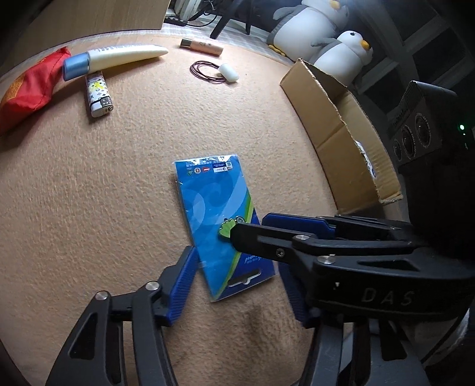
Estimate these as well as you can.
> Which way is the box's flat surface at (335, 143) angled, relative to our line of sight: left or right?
left
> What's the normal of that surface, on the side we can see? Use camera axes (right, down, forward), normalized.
(-0.91, 0.10, -0.41)
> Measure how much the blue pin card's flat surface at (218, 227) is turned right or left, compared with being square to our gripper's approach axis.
24° right
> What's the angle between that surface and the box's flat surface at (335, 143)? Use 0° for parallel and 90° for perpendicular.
90°
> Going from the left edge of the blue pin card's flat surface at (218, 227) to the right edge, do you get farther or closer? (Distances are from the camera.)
farther
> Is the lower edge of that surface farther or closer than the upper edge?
closer
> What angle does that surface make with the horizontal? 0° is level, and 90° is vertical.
4°
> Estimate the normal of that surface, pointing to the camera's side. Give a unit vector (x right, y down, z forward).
(0.36, -0.34, -0.87)
